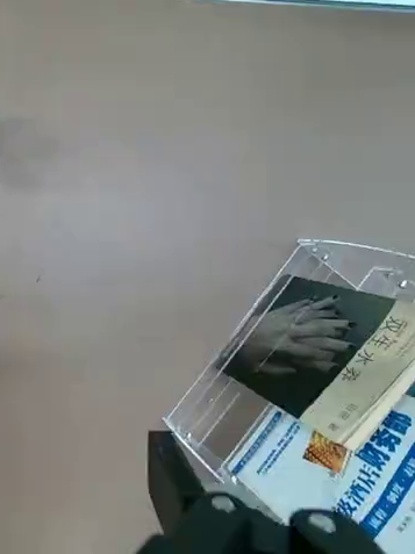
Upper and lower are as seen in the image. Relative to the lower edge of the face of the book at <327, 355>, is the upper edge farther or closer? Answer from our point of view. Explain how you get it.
Normal (right, down, forward): (-0.61, -0.61, -0.50)
Result: farther

